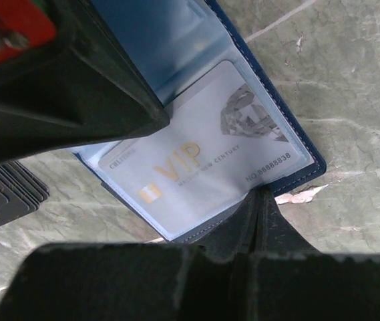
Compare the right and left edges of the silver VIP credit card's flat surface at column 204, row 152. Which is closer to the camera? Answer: right
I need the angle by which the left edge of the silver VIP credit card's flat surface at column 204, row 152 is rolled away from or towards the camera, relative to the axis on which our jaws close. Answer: towards by 1 degree
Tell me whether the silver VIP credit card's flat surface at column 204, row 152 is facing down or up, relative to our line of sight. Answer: down
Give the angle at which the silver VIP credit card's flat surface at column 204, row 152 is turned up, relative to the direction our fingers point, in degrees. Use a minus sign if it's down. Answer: 22
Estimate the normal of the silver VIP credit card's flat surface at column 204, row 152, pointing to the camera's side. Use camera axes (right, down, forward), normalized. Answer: (-0.23, 0.47, -0.85)
